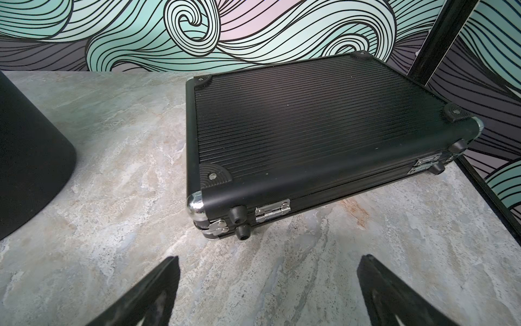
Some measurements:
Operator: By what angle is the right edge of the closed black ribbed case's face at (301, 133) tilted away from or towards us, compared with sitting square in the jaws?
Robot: 0 degrees
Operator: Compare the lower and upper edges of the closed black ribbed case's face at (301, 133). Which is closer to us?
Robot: lower
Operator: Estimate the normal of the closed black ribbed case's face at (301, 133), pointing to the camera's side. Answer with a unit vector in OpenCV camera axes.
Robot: (-0.01, -0.64, -0.77)
